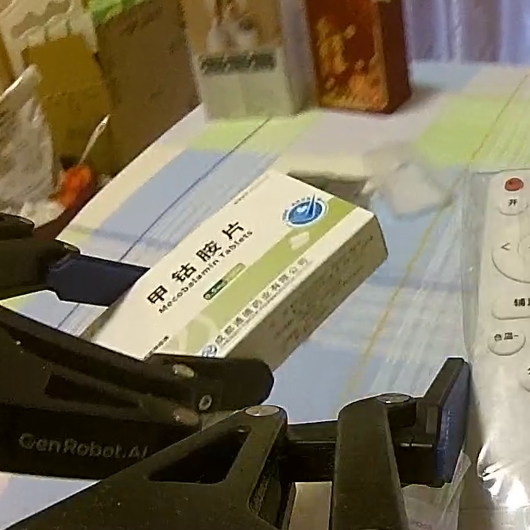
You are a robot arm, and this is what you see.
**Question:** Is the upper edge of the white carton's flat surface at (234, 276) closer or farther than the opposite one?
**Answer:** Farther.

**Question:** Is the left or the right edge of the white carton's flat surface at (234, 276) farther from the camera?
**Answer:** Left.

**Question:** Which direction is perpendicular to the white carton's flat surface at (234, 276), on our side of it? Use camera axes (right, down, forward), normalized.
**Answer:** x=-0.36, y=-0.69, z=-0.63

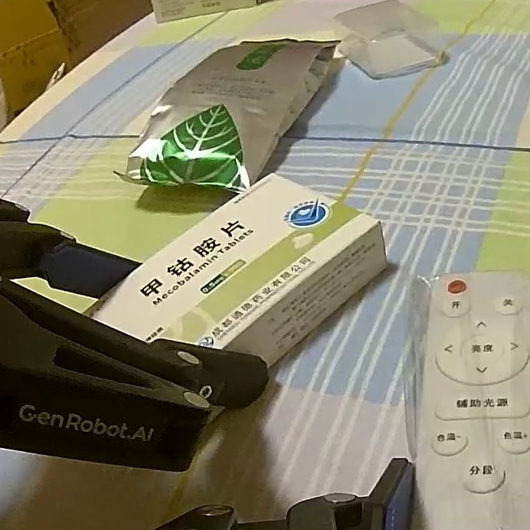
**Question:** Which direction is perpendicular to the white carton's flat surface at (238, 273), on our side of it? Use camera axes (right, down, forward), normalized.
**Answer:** x=-0.26, y=-0.73, z=-0.63

